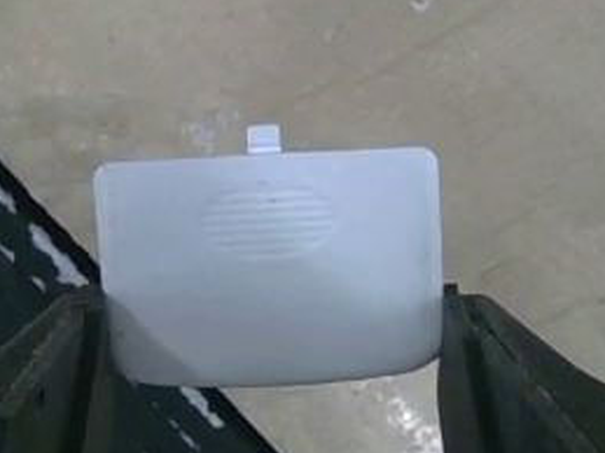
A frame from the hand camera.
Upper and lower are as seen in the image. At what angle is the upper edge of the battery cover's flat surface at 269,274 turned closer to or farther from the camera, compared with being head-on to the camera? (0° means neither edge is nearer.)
15° closer
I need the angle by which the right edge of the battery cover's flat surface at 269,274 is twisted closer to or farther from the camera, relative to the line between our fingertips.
1° closer
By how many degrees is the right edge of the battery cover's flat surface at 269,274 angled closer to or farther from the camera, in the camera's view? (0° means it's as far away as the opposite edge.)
2° closer
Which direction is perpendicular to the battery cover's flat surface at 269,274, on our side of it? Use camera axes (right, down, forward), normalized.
(0.00, 0.22, -0.98)
